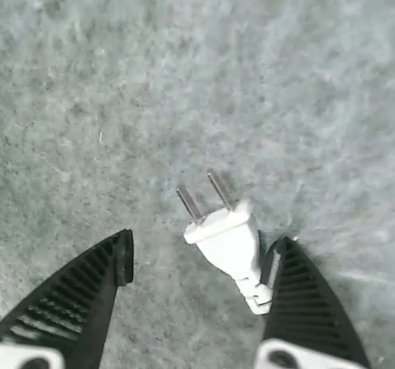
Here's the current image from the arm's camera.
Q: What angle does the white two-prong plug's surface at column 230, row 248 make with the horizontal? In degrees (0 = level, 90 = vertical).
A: 3 degrees.
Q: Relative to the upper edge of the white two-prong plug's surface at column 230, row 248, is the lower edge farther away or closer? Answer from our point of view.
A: Farther away.
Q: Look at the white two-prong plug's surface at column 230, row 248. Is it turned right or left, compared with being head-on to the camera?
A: Left.
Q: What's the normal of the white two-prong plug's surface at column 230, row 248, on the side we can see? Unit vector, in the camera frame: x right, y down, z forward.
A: x=-0.35, y=0.27, z=-0.90
